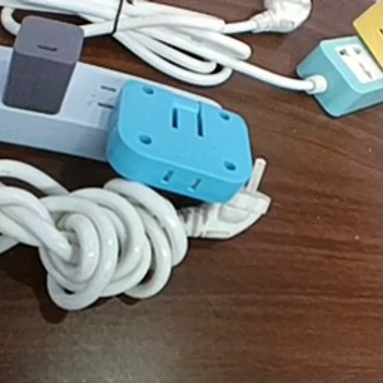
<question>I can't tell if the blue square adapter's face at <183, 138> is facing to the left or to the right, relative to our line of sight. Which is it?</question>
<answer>Right</answer>
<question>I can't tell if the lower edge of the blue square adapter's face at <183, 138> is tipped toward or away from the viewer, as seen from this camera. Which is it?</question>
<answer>Toward</answer>
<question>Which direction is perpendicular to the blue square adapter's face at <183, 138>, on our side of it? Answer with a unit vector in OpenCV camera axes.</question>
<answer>[0.41, -0.62, -0.67]</answer>
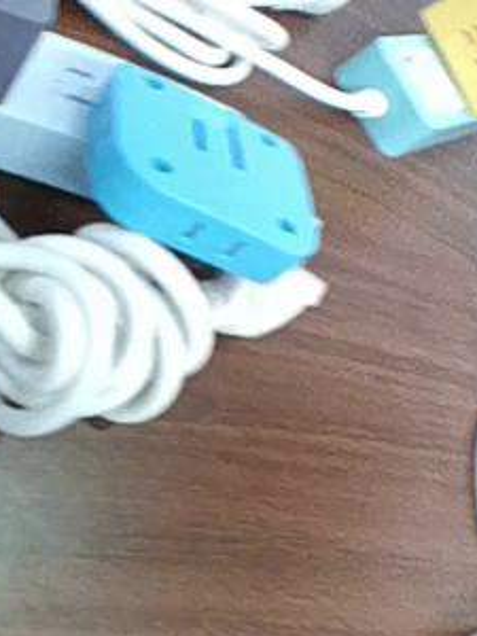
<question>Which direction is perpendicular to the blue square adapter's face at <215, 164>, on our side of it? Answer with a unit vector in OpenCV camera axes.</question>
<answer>[0.60, -0.48, -0.64]</answer>
